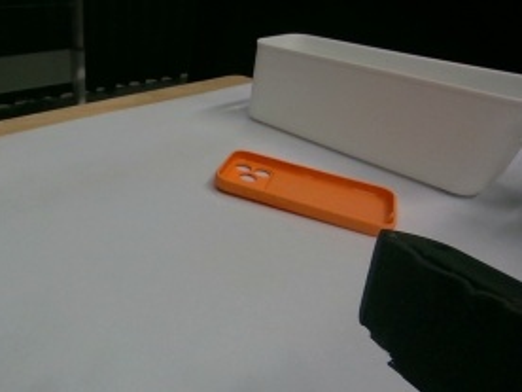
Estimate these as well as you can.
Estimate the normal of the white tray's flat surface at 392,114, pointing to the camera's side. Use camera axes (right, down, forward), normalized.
x=-0.58, y=0.34, z=-0.74
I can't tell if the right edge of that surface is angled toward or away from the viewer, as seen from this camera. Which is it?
Toward.
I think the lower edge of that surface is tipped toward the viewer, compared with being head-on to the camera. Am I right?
No.
